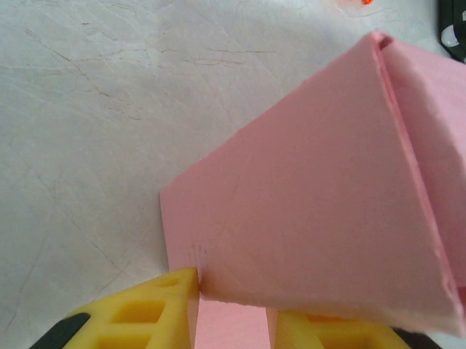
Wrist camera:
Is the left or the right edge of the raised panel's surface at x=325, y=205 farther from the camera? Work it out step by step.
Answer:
Normal (right, down, forward): (-0.82, -0.04, -0.58)
Result: Left.
